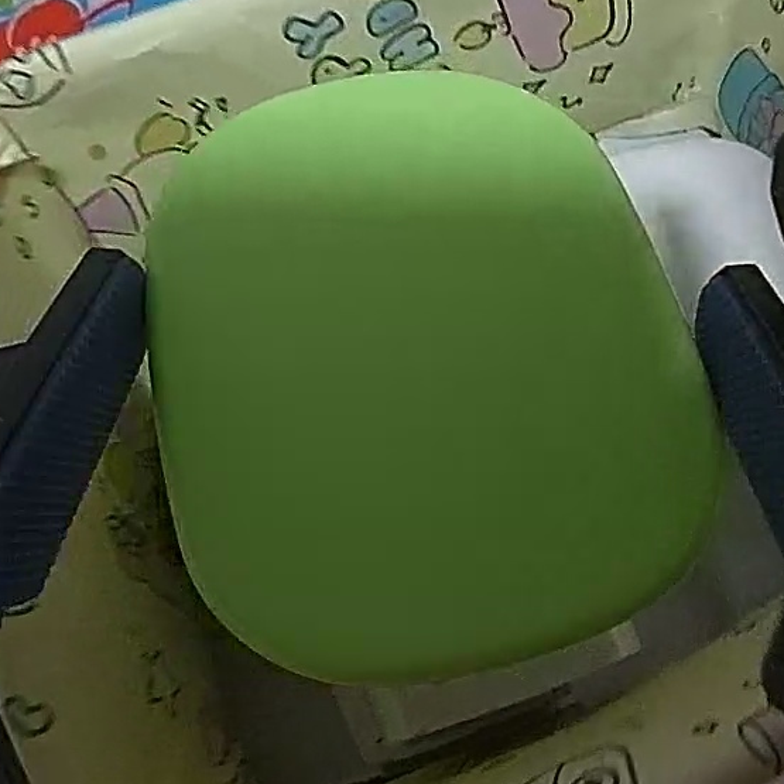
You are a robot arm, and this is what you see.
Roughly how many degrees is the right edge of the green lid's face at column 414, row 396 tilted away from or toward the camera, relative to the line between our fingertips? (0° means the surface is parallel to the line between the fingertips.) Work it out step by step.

Normal (right, down, forward): x=-0.03, y=-0.19, z=-0.98
Line between the fingertips: x=1.00, y=0.01, z=-0.01
Result: 1° toward the camera

